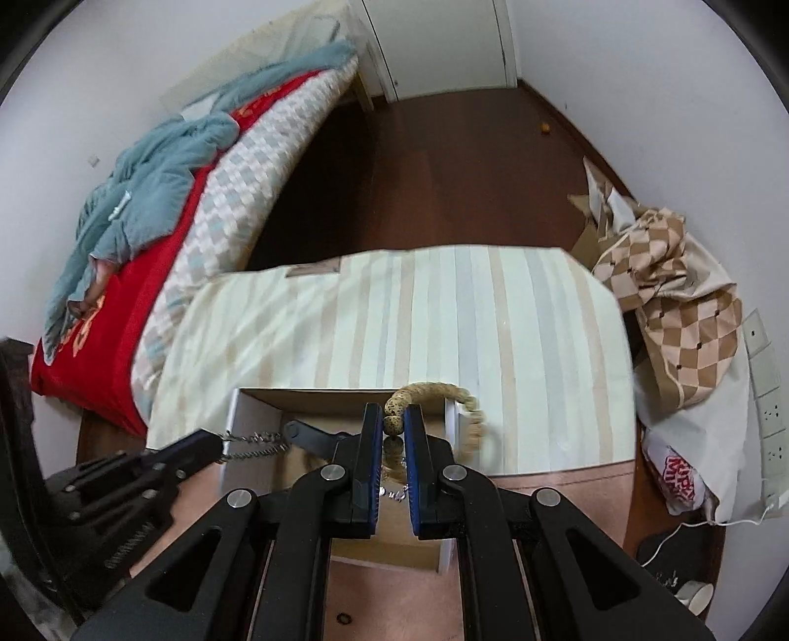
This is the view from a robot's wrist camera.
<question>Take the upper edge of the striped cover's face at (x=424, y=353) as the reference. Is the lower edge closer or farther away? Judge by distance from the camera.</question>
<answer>Closer.</answer>
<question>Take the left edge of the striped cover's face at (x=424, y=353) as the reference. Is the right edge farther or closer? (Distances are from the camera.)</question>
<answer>Closer.</answer>
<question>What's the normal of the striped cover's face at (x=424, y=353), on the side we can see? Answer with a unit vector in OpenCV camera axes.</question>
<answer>x=-0.24, y=-0.49, z=-0.84</answer>
